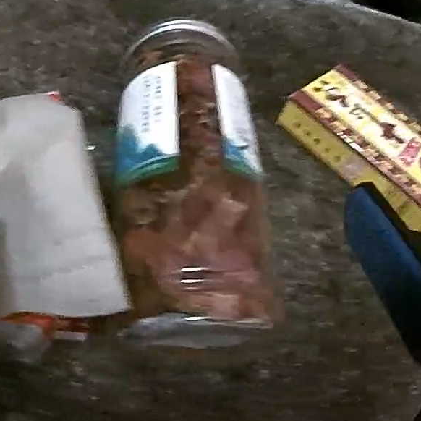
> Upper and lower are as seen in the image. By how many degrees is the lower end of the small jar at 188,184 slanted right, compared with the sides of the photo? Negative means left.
5
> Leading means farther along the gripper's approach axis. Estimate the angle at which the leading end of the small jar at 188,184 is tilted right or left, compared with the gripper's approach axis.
2° left
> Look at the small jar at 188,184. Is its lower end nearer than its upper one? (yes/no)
Yes
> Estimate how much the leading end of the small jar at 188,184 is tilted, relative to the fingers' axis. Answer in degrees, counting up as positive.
27
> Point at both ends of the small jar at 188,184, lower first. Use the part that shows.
200,347 and 173,19
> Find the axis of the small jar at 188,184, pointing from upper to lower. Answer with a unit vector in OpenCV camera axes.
[0.10, 0.88, -0.46]
